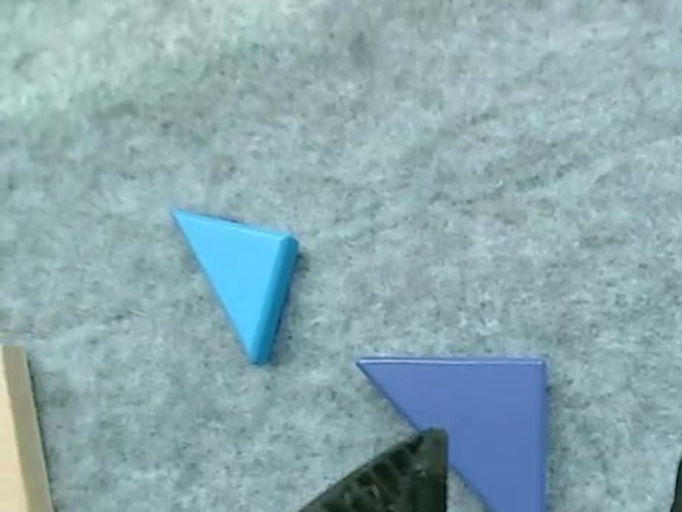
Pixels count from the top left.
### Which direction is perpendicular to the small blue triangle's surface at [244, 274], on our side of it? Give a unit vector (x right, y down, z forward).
x=-0.35, y=-0.21, z=-0.91

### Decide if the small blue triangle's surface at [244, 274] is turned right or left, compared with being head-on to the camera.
left

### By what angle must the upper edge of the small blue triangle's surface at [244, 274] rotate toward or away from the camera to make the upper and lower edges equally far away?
turn it 12° toward the camera

